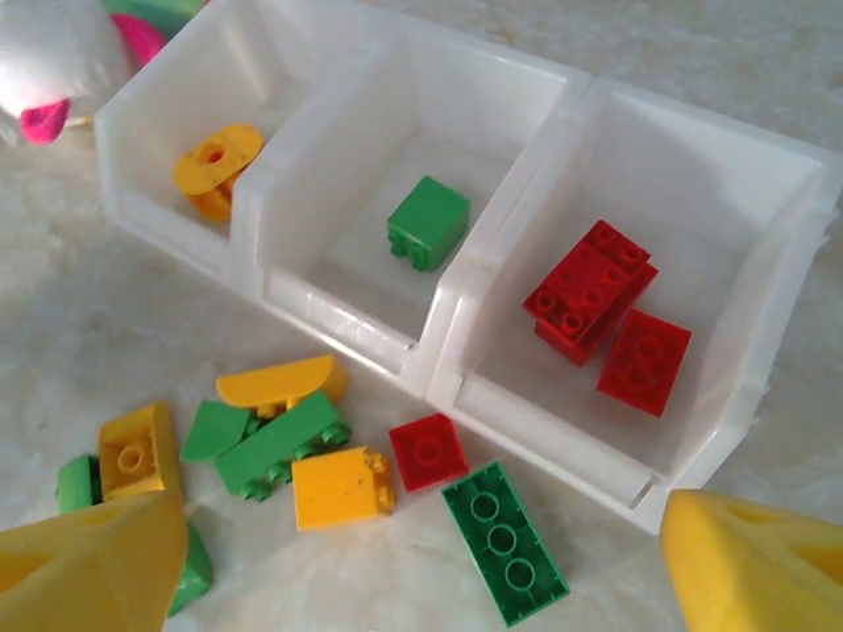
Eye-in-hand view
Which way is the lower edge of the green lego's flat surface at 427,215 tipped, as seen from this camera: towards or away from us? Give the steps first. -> Normal (right, down, forward): (-0.08, -0.37, -0.92)
Result: towards us
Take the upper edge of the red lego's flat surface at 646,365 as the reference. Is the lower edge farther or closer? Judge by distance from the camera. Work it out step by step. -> Normal (right, down, forward): (-0.21, -0.36, -0.91)
Result: closer
